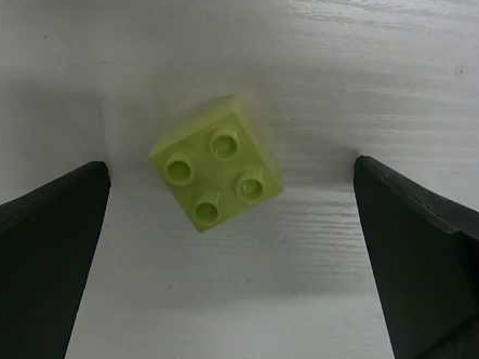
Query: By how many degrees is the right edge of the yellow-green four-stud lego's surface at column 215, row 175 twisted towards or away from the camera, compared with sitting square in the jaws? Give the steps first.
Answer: Normal (right, down, forward): (-0.02, 0.38, -0.92)
Line between the fingertips: (1.00, -0.01, -0.02)
Result: 0°
